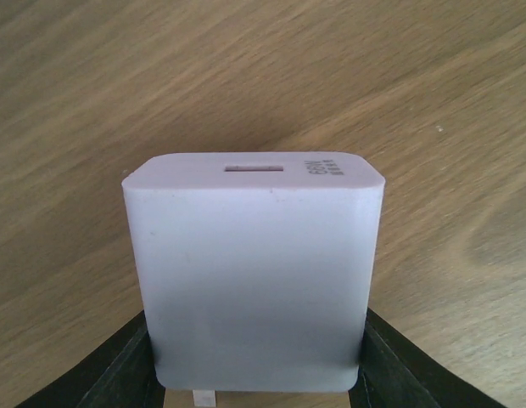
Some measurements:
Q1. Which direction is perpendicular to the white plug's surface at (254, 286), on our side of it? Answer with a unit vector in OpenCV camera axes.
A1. x=-0.03, y=0.30, z=-0.95

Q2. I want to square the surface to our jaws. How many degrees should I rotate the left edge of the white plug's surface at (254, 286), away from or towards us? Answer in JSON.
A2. {"turn": "towards", "degrees": 3}

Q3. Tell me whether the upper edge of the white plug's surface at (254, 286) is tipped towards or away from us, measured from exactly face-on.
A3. towards

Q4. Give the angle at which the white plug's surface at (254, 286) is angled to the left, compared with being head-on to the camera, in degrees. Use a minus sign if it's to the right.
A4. 3

